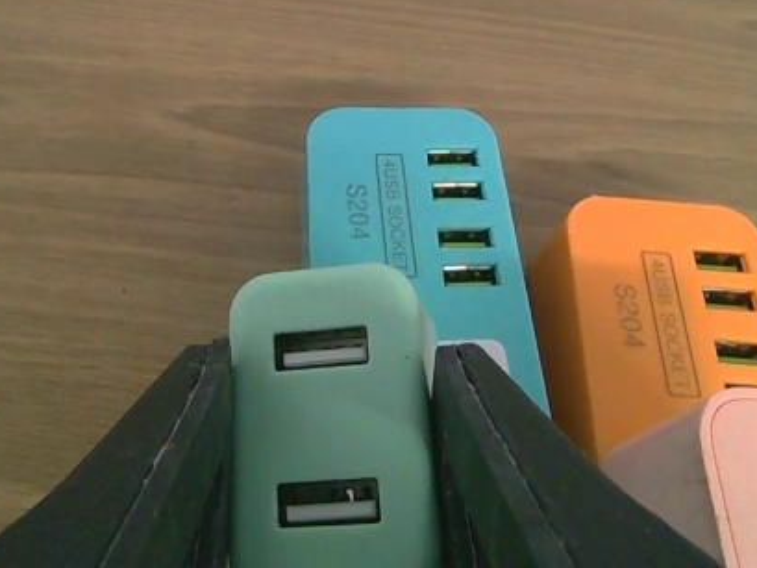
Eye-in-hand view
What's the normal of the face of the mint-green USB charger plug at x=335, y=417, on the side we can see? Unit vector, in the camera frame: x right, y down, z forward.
x=-0.09, y=-0.28, z=-0.96
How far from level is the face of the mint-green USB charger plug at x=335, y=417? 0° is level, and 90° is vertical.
14°.
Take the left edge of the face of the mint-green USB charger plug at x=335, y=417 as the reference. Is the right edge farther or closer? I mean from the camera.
Closer.
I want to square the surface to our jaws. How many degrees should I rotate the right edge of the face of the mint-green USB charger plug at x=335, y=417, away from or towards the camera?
Turn it away from the camera by 8°.
